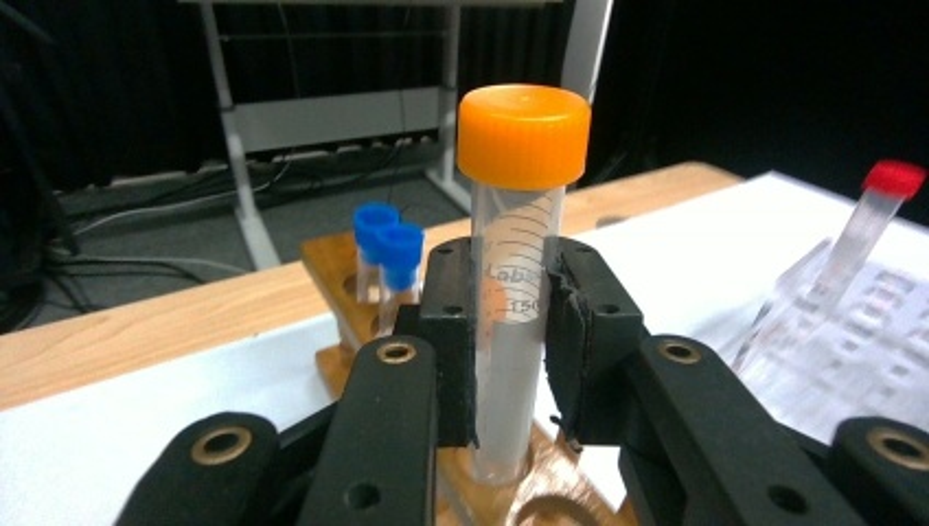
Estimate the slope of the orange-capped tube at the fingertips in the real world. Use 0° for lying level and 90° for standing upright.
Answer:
84 deg
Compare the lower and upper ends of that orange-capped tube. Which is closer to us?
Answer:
Upper
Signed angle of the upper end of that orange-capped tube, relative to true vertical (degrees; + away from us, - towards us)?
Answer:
-5
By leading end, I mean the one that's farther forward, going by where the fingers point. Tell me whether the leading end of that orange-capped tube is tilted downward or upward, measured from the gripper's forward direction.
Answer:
Down
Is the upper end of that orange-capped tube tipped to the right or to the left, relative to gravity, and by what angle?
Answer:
Left by 3 deg
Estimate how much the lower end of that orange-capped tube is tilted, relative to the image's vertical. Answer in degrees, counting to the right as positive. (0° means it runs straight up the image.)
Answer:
-3
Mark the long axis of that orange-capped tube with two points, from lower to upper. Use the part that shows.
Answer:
x=502, y=484 and x=521, y=86
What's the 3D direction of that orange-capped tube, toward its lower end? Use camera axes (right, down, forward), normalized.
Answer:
[0.02, 0.81, 0.58]
